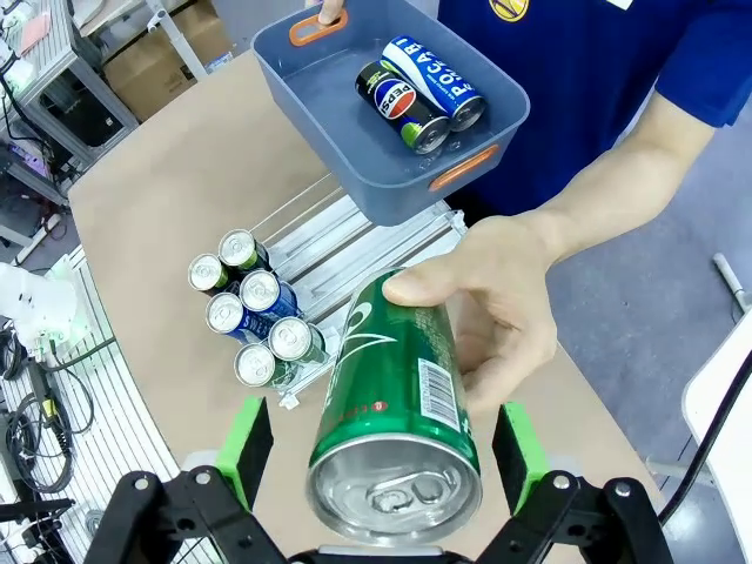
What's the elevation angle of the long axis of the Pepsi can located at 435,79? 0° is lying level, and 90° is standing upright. 3 degrees
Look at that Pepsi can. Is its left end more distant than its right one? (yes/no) Yes
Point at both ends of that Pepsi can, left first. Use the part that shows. 390,41 and 478,119
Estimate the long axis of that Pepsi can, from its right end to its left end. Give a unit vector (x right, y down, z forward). (-0.55, -0.78, 0.31)
